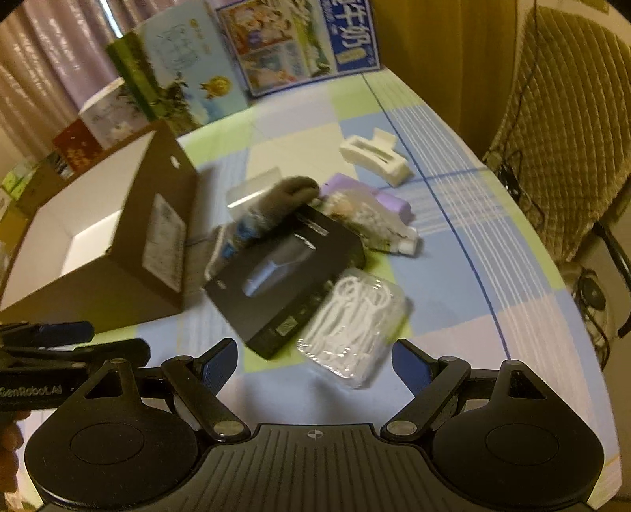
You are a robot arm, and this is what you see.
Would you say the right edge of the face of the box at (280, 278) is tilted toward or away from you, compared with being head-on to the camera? Toward
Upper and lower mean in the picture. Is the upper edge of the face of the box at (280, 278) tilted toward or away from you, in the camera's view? Away
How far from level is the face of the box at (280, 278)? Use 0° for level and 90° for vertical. 1 degree
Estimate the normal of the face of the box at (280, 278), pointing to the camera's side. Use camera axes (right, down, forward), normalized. x=-0.22, y=-0.54, z=-0.81
